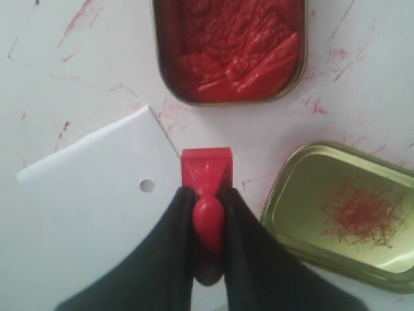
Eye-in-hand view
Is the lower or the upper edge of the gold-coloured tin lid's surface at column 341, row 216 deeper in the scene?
Lower
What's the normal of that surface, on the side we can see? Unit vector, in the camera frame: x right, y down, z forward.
(0.04, 0.25, -0.97)
